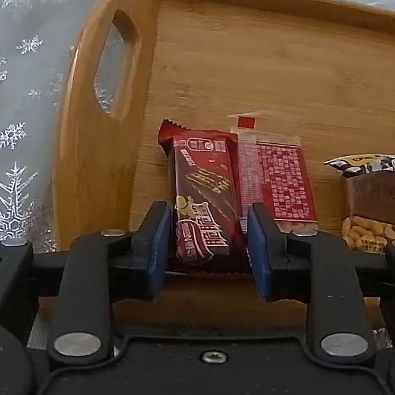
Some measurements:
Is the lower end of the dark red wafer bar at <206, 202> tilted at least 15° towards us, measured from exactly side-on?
yes
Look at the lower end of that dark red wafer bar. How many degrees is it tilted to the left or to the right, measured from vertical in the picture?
to the right by 4°
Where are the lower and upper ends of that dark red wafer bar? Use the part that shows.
<210, 275> and <201, 128>
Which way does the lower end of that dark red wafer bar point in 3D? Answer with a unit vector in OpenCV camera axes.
(0.03, 0.77, -0.63)
